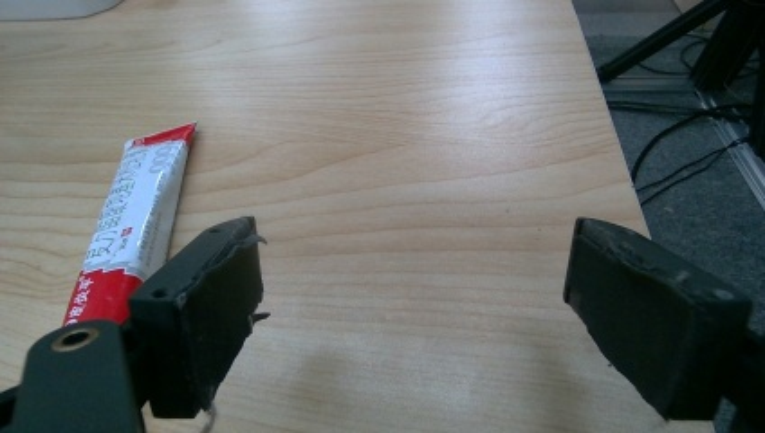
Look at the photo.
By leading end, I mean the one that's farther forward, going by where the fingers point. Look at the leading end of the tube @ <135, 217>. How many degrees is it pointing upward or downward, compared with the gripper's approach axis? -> 27 degrees upward
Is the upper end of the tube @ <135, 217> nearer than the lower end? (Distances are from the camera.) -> No
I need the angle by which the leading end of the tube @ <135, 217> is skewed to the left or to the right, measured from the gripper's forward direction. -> 13 degrees to the left
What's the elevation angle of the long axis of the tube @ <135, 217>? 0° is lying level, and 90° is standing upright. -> 5 degrees
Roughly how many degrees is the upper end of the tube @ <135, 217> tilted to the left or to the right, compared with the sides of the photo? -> 19 degrees to the right
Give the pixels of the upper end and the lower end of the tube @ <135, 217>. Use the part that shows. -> <171, 115> and <96, 328>
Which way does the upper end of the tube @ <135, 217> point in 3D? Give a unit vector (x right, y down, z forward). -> (-0.20, -0.69, 0.70)
